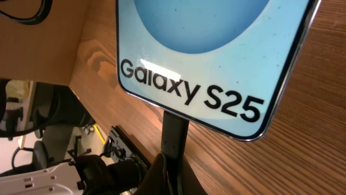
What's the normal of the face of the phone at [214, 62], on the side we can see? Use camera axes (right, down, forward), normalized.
[-0.53, 0.26, -0.81]
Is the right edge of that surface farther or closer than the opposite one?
Closer
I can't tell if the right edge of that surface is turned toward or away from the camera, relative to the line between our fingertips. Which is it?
Toward
